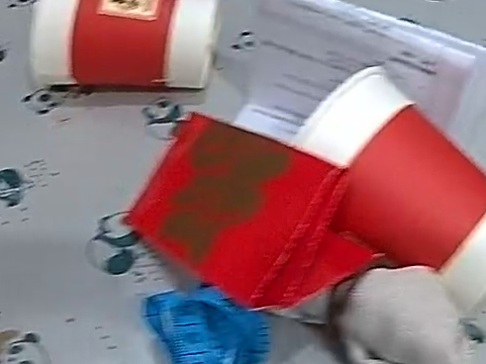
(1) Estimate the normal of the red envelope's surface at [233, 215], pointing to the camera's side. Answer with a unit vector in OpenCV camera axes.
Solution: x=-0.65, y=-0.43, z=-0.62
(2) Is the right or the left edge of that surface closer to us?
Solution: The right edge
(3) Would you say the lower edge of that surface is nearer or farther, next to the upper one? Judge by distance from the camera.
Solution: Nearer
